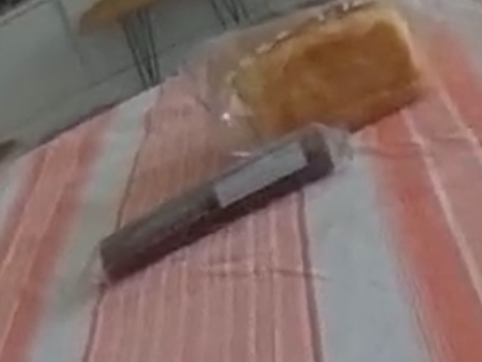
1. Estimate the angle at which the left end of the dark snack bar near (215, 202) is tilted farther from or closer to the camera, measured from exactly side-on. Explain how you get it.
Ends: left (99, 267); right (334, 142)
Axis, right to left (right, down, forward): x=-0.90, y=0.43, z=0.08
Result: 6 deg farther
